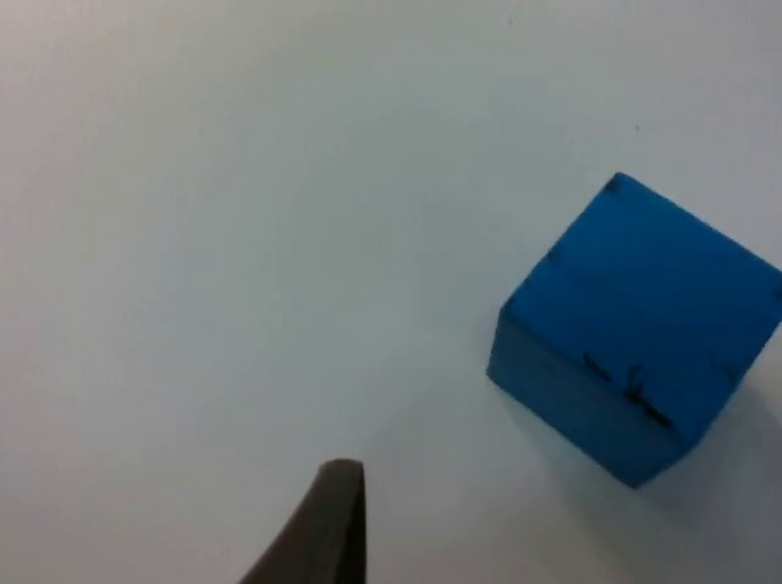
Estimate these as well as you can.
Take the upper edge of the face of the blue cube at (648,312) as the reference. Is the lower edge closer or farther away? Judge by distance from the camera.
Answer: closer
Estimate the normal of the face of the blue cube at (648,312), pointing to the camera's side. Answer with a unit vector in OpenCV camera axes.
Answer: [-0.02, -0.45, -0.89]
